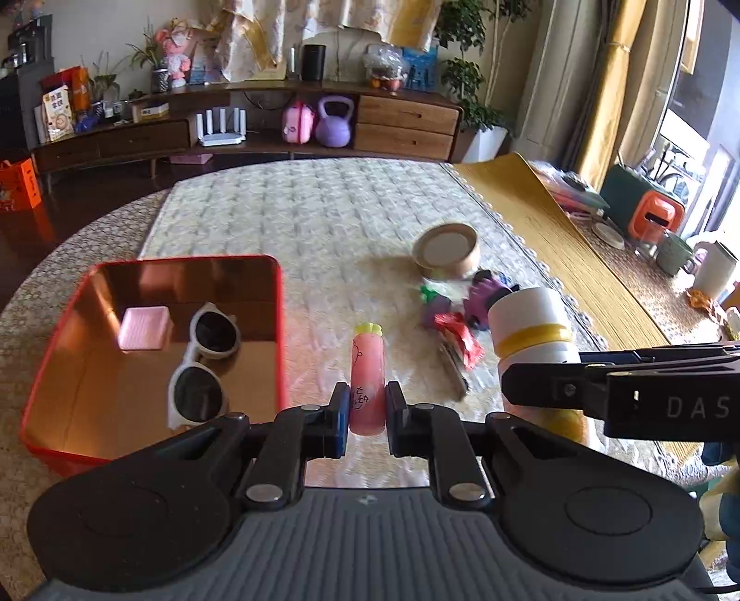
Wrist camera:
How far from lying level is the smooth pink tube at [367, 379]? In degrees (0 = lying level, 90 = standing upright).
4°
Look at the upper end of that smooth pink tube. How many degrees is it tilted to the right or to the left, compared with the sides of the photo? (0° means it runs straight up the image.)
0°
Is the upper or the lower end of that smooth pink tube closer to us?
Lower
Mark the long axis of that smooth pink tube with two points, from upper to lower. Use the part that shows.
[367, 322] and [368, 435]
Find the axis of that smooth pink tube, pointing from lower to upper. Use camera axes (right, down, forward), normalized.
(-0.01, -0.63, 0.78)
